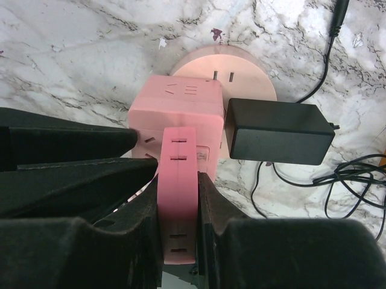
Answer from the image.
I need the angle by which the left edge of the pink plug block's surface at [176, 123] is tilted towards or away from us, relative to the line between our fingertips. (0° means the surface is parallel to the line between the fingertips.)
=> 2 degrees away
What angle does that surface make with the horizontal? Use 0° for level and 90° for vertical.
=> 3 degrees
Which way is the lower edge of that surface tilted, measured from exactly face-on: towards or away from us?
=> Away
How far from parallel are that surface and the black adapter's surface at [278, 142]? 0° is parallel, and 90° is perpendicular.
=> 2 degrees
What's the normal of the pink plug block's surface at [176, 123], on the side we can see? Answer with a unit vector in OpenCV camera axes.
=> (-0.03, 0.54, -0.84)
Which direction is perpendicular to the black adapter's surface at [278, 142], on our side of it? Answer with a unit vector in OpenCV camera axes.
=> (-0.04, 0.56, -0.82)
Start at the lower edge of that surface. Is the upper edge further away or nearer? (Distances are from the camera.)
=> Nearer
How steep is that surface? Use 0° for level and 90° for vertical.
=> 1 degree
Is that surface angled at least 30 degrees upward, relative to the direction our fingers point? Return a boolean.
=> False
